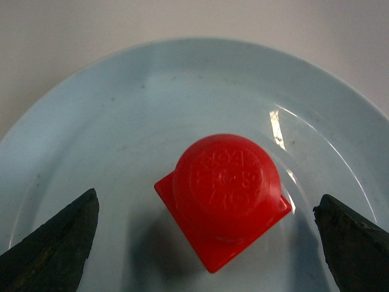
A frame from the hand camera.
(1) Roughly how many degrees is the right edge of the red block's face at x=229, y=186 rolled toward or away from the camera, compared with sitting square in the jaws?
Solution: 1 degree toward
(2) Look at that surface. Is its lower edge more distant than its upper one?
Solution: No
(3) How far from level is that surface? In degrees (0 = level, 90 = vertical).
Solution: 6 degrees
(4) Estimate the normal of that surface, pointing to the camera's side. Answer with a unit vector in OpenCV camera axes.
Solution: x=0.01, y=-0.36, z=-0.93
